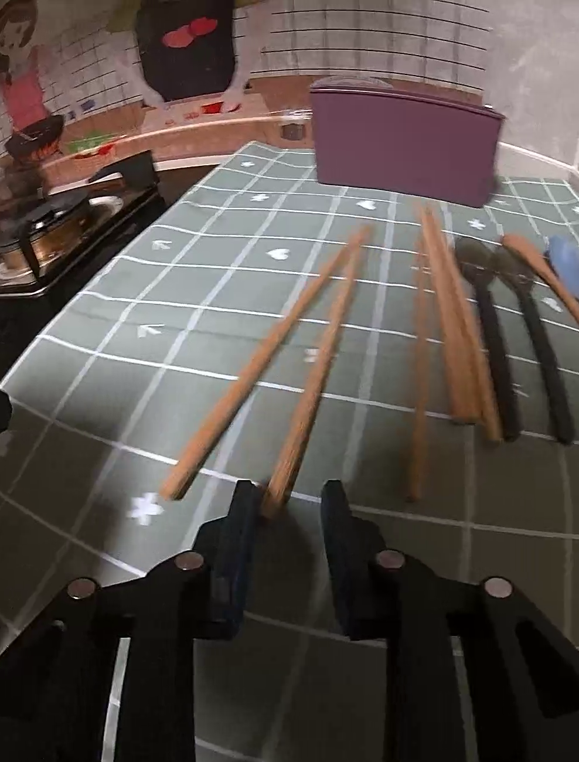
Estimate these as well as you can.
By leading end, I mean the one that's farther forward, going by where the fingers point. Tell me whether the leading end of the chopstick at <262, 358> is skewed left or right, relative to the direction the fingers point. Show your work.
Ends: upper <366, 223>; lower <163, 498>
Axis, lower to upper (right, down, forward): [0.45, -0.70, 0.56]
Fingers: [0.00, -0.21, 0.98]
Result: right

